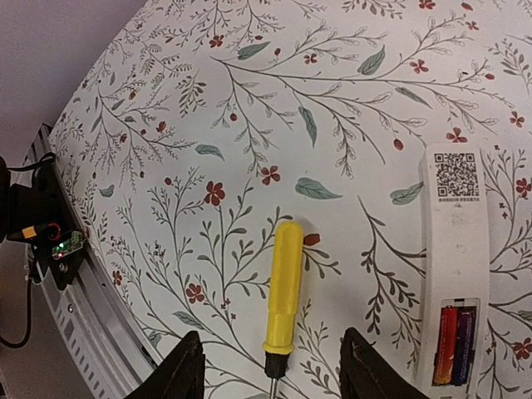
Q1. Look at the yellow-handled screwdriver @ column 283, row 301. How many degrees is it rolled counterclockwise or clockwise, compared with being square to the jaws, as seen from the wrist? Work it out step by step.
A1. Ends: upper column 291, row 221; lower column 274, row 380
Axis, lower to upper (right, down, forward): [0.10, -0.99, 0.12]
Fingers: [0.00, -0.43, 0.90]
Result: 8° clockwise

